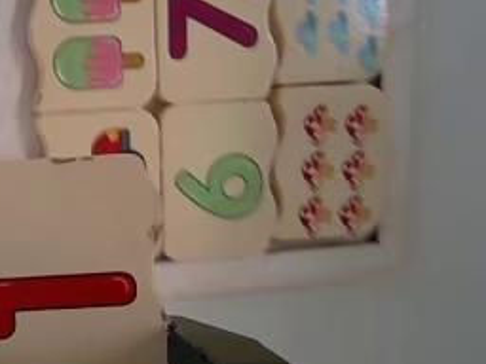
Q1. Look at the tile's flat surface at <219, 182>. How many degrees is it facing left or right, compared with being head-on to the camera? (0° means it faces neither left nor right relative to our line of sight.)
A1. right by 26°

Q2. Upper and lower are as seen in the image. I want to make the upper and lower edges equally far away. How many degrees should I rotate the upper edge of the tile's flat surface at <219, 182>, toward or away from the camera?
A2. turn it away from the camera by 5°

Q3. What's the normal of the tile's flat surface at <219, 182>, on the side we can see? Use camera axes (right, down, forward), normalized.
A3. x=0.46, y=0.07, z=-0.89

